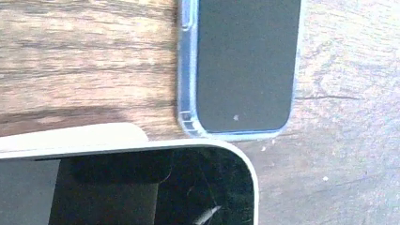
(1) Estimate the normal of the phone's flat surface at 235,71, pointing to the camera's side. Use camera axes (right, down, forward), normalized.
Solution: [0.69, -0.02, -0.72]
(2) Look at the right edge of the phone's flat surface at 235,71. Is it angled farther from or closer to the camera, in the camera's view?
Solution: Farther
